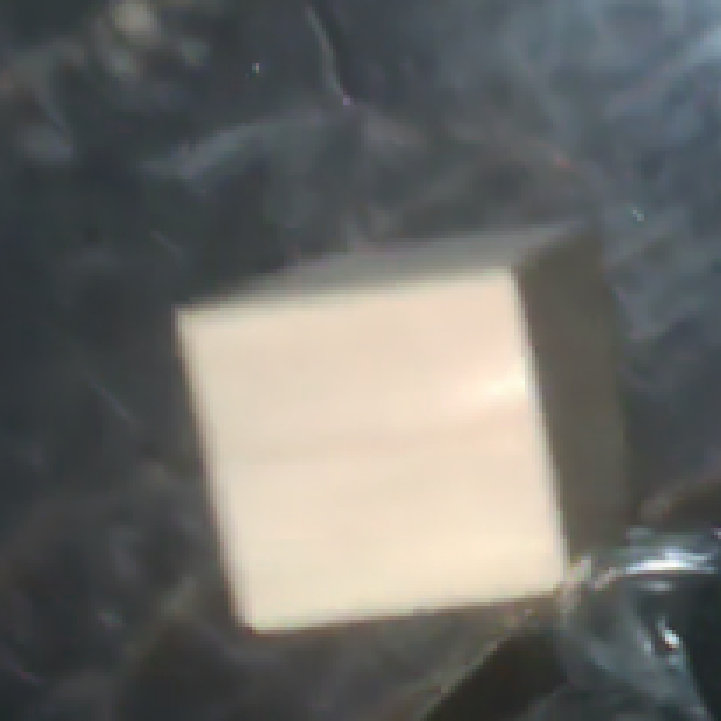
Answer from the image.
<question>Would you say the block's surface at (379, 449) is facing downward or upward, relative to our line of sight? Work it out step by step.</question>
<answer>Normal (right, down, forward): (-0.36, 0.23, -0.91)
Result: Downward</answer>
